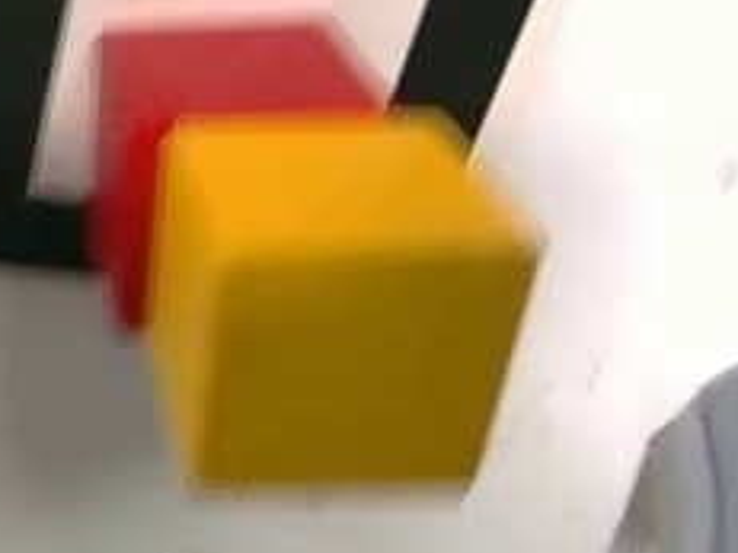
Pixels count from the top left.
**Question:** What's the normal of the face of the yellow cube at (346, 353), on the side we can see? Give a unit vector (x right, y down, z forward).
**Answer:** x=0.27, y=0.49, z=-0.83

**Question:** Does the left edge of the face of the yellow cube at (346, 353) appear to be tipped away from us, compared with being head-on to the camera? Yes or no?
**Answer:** No.

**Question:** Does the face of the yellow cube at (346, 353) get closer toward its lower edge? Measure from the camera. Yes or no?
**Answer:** No.

